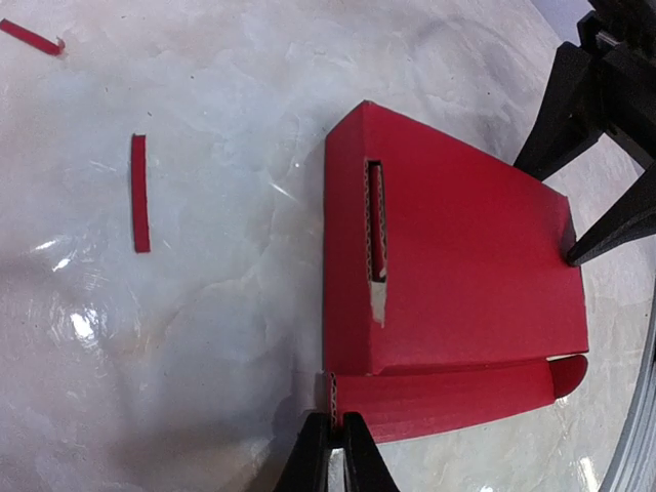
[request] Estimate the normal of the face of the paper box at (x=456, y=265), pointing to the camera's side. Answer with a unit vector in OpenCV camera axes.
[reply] (0.42, -0.25, -0.87)
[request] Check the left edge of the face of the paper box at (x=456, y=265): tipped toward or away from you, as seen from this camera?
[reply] toward
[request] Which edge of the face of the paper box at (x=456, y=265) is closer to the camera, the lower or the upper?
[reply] lower
